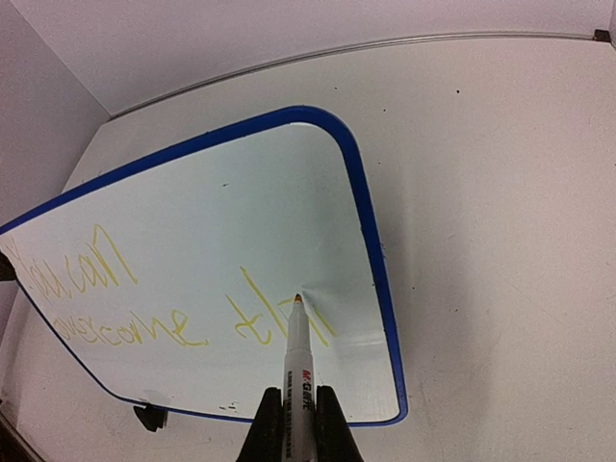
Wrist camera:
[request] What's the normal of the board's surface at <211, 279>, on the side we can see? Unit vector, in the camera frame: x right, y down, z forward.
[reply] x=-0.17, y=0.51, z=-0.84
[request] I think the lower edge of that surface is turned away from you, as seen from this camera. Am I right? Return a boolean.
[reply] True
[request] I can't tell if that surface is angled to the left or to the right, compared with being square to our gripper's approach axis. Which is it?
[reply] Left.
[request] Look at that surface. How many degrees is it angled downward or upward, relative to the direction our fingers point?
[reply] 5 degrees down.
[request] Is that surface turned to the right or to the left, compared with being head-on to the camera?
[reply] Left.
